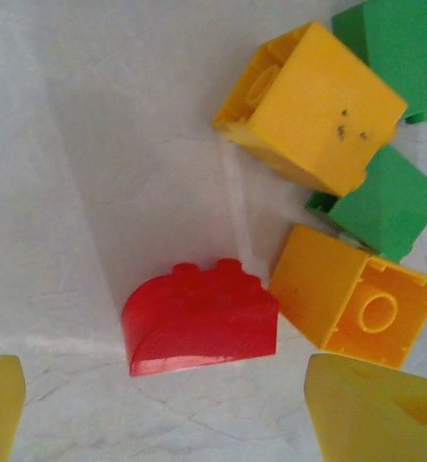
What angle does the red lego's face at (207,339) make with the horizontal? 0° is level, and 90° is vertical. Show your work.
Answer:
Normal (right, down, forward): [0.24, 0.31, -0.92]
Up: [0.32, 0.26, -0.91]
Result: 5 deg
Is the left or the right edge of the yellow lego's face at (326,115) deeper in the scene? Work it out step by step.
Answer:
Normal (right, down, forward): [0.31, 0.27, -0.91]
Result: the right edge
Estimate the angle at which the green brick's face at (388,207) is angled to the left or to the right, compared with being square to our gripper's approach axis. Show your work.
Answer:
Normal (right, down, forward): [0.30, 0.28, -0.91]
Fingers: [-0.13, -0.44, 0.89]
Result: 10 deg to the right
